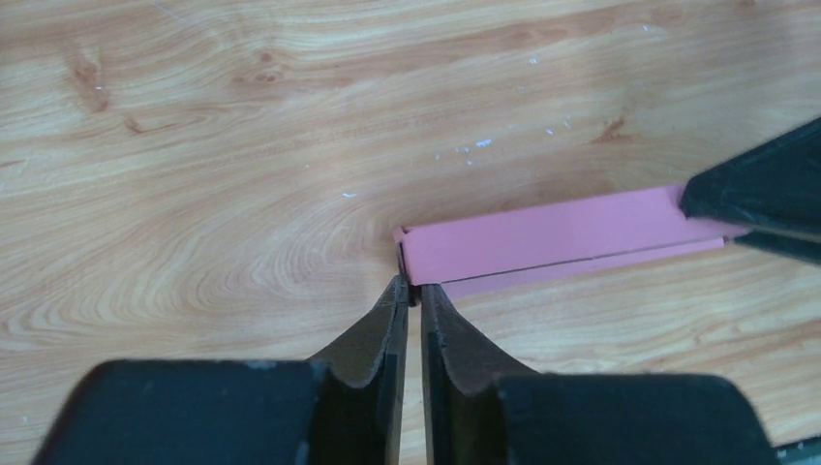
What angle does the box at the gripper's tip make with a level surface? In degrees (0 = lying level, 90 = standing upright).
1 degree
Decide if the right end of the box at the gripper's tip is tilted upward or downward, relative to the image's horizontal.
Up
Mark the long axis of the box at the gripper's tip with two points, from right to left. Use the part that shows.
column 742, row 207 and column 399, row 271
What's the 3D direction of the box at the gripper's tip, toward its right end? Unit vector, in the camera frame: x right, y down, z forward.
x=0.98, y=-0.18, z=0.04
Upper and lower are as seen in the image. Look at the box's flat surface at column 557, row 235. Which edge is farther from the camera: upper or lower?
Upper
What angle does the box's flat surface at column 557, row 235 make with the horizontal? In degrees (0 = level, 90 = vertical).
11 degrees
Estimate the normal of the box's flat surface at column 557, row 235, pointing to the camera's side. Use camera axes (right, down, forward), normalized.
x=0.02, y=-0.17, z=-0.98
